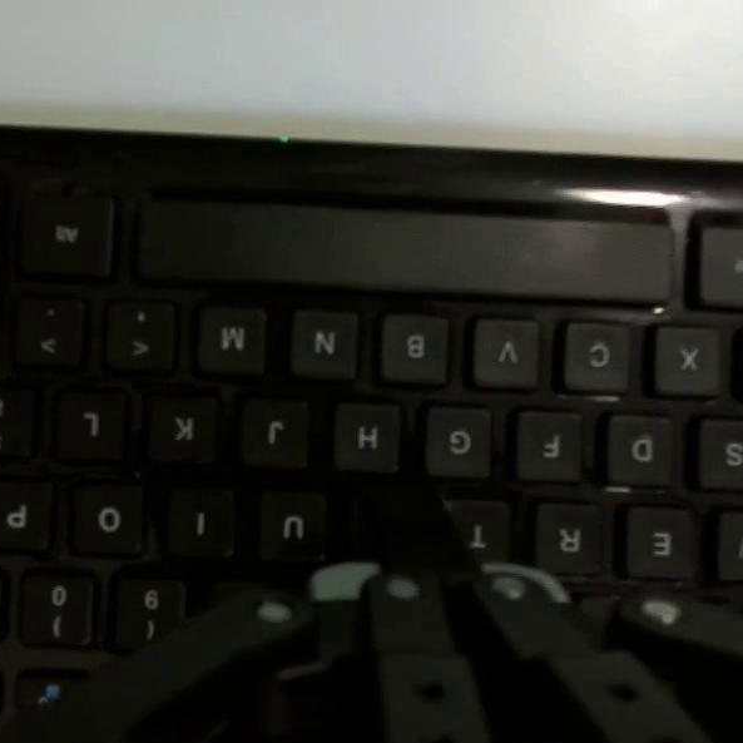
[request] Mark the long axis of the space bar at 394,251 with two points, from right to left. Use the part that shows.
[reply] 674,268 and 138,234
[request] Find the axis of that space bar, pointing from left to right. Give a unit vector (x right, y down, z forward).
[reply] (0.99, 0.07, 0.15)
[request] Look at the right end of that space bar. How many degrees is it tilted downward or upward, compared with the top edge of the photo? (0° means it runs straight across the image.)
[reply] Downward by 4°
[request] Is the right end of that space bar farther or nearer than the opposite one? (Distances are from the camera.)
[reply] Farther
